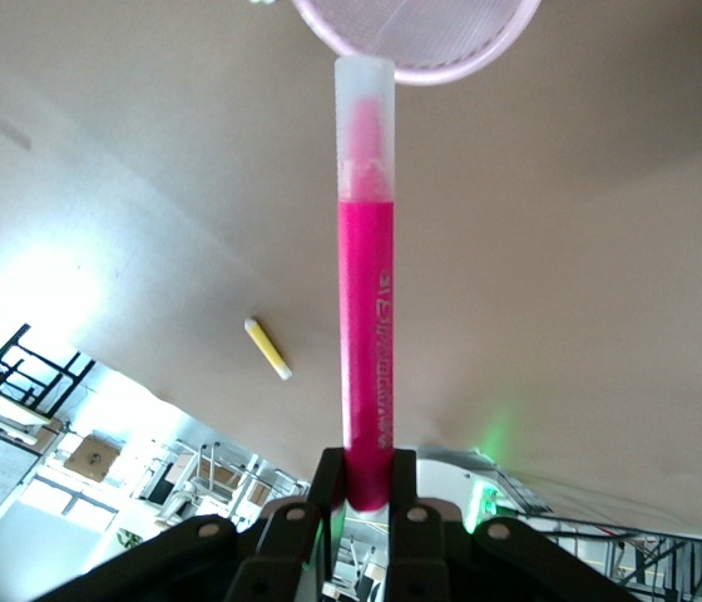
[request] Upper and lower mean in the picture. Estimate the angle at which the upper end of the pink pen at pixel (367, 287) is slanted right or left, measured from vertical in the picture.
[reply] 1 deg left
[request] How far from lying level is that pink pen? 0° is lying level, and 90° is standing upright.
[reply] 35 deg
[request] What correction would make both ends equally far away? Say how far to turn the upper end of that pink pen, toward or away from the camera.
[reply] turn it 20 deg away from the camera
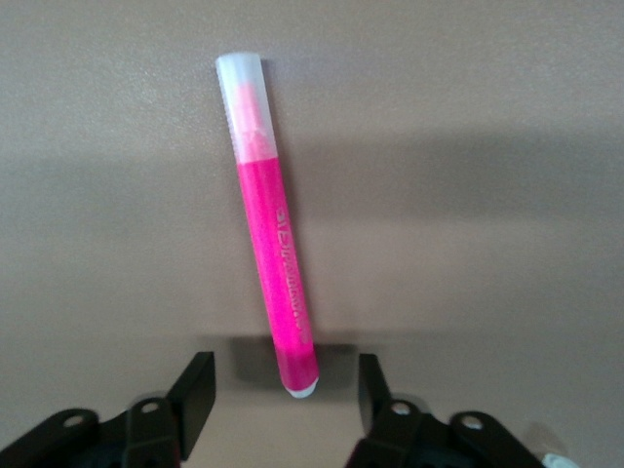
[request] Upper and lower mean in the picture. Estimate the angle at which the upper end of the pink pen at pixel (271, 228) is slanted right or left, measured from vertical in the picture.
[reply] 11 deg left
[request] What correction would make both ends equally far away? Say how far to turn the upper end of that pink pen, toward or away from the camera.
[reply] turn it 12 deg away from the camera
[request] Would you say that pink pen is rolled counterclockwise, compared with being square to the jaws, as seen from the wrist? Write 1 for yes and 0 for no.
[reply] 1
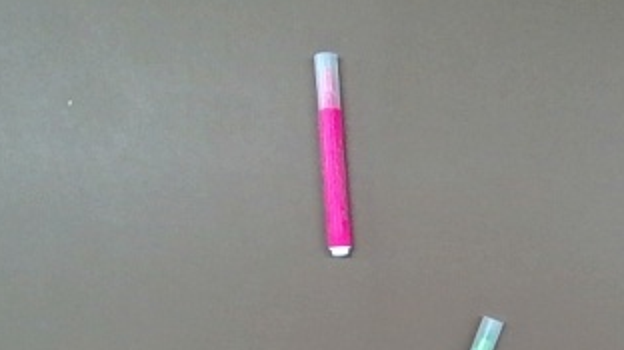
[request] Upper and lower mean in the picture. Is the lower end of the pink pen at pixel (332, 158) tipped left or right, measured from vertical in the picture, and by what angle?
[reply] 4 deg right
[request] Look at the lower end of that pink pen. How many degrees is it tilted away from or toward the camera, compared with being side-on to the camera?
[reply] 8 deg toward the camera
